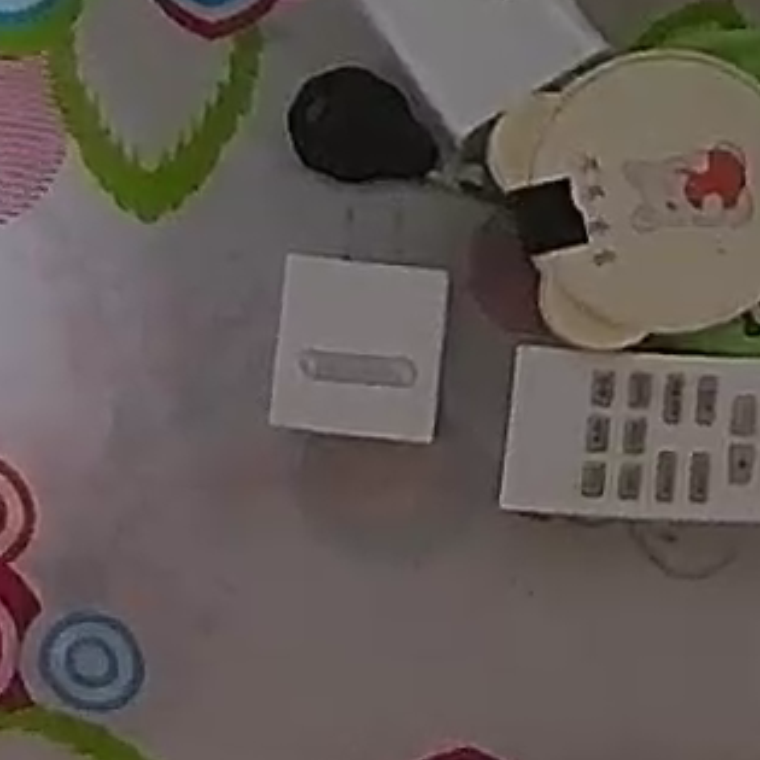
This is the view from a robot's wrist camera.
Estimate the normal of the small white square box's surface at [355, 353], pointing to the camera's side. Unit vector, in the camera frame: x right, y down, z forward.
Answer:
(-0.06, -0.06, -1.00)
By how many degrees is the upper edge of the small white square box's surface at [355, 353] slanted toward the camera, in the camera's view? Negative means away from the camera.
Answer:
-5
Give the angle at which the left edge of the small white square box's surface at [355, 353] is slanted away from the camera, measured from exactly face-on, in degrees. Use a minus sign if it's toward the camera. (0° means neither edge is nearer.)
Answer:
4
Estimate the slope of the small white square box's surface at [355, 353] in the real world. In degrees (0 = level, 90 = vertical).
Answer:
0°
